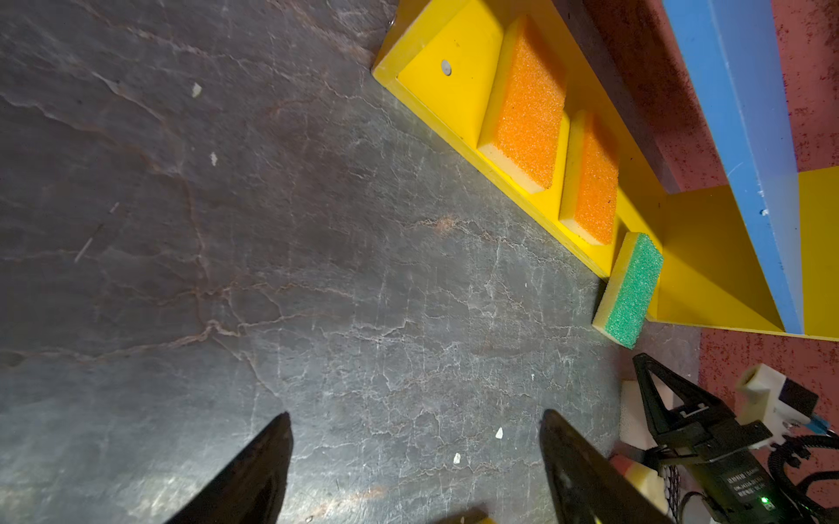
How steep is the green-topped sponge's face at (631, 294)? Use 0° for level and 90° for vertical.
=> 9°
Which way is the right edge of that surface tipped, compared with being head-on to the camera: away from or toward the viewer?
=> away
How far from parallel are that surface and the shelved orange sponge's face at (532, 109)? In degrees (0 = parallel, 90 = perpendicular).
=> 8°
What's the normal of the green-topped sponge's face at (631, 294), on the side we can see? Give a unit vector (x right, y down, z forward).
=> x=0.47, y=0.03, z=-0.88
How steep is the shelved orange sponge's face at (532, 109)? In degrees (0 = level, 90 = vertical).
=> 1°
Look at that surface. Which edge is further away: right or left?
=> right
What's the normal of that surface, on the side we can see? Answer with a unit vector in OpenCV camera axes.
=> x=0.58, y=-0.04, z=-0.81
